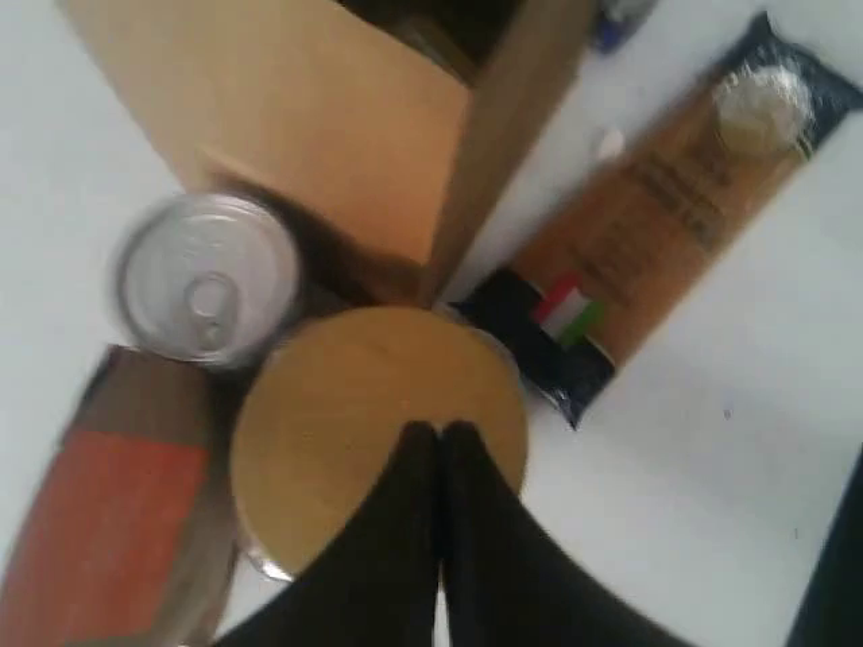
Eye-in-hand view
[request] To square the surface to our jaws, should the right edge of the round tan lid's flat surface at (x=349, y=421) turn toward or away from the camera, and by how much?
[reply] Turn it toward the camera by 4 deg.
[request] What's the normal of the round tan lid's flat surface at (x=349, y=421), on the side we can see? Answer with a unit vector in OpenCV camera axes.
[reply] [0.06, -0.25, -0.97]
